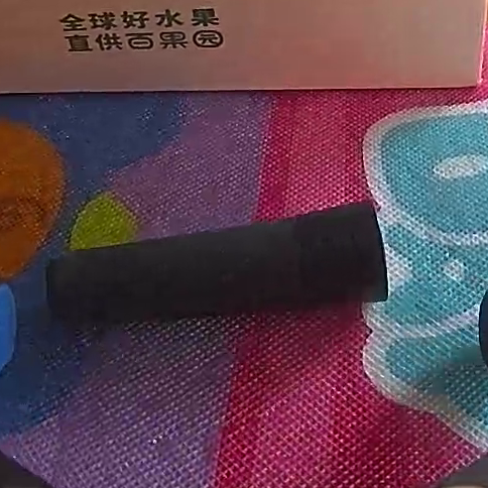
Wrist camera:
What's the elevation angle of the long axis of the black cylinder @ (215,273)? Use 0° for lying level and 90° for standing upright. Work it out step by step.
Ends: left (46,292); right (384,249)
Axis, right to left (right, down, forward): x=-0.99, y=0.13, z=0.10
Up: x=-0.11, y=-0.64, z=-0.76
Result: 3 degrees
